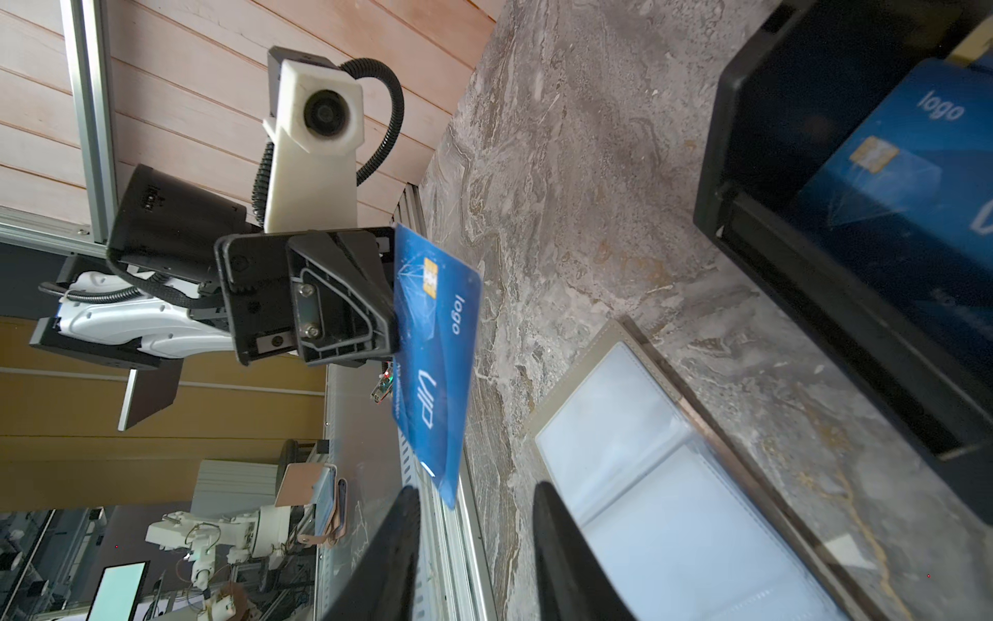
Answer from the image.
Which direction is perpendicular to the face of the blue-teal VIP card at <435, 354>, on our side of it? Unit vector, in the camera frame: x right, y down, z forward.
[-0.77, 0.16, -0.62]

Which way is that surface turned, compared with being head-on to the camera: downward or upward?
Down

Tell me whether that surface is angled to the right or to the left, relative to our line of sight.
Left

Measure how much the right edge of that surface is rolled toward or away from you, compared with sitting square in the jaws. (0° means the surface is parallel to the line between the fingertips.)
Toward by 54 deg

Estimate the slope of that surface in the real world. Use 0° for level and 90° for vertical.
20 deg

